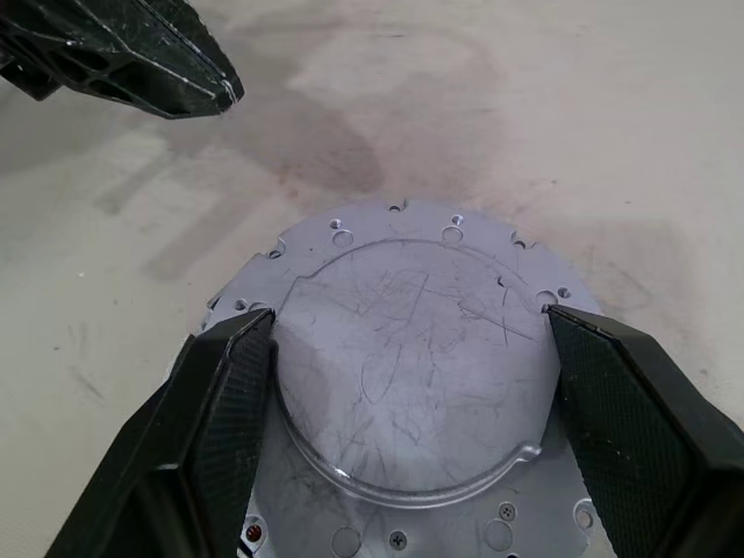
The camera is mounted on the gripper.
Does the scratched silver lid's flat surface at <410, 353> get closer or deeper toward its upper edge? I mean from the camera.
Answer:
Deeper.
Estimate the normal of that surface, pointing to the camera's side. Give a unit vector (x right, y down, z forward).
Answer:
x=-0.02, y=-0.56, z=-0.83
